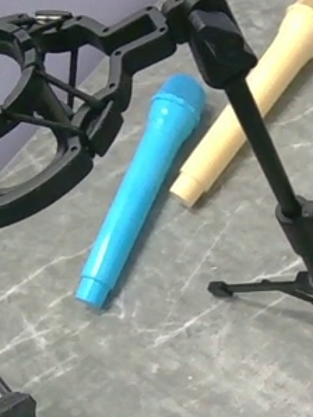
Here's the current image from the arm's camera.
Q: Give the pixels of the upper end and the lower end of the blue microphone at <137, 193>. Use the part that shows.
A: <190, 77> and <87, 303>
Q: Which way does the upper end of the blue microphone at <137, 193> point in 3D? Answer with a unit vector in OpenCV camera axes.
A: [0.40, -0.86, 0.30]
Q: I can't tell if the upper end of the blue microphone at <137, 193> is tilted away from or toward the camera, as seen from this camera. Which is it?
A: Away
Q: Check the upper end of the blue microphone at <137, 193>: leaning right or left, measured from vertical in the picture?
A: Right
